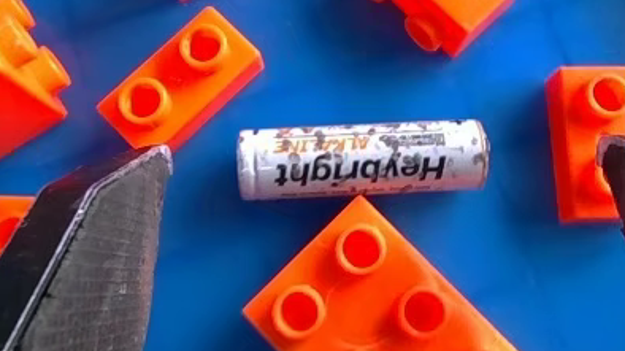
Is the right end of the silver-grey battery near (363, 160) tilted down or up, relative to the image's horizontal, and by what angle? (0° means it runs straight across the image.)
up by 3 degrees

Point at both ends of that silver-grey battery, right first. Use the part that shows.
(490, 154) and (237, 167)

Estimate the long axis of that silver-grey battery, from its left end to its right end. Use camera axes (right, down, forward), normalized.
[1.00, -0.05, 0.04]

